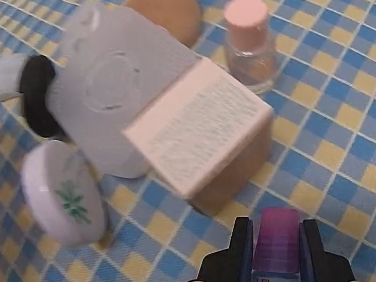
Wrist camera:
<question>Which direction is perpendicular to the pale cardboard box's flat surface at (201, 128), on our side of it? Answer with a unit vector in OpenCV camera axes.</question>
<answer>x=-0.23, y=-0.36, z=-0.91</answer>
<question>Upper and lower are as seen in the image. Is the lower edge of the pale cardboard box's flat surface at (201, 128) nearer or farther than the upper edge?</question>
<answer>nearer</answer>
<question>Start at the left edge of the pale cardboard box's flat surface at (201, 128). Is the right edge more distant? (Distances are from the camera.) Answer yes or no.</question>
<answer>no</answer>
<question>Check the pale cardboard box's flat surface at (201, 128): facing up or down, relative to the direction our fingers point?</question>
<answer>up</answer>
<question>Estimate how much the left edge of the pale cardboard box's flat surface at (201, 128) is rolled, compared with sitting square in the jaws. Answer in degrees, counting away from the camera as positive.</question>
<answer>0</answer>
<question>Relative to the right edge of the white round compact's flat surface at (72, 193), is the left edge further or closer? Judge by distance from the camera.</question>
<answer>closer</answer>
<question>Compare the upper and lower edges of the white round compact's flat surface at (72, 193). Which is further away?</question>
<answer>upper</answer>
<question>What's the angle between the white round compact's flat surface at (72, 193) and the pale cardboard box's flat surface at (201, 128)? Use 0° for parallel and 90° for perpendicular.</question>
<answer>86°</answer>
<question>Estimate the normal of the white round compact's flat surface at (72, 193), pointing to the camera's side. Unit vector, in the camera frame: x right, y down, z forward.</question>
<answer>x=0.89, y=-0.44, z=-0.12</answer>
